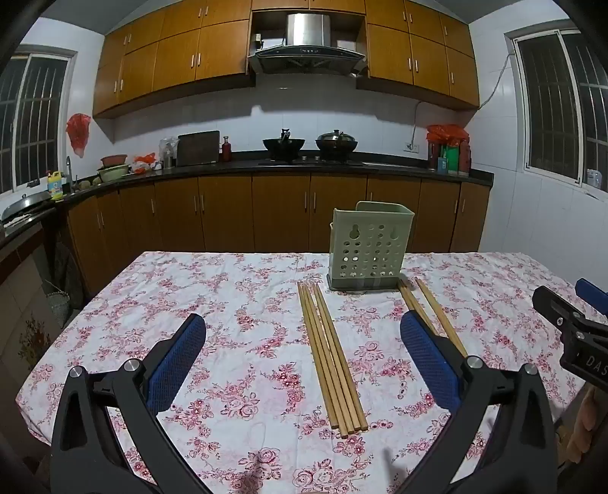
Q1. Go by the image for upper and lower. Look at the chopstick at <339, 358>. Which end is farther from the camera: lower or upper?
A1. upper

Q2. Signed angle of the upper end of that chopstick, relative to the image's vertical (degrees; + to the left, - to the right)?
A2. 18

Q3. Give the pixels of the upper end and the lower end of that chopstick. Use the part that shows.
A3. <314, 284> and <363, 431>

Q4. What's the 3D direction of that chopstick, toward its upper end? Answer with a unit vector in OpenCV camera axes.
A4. x=-0.13, y=-0.40, z=0.91

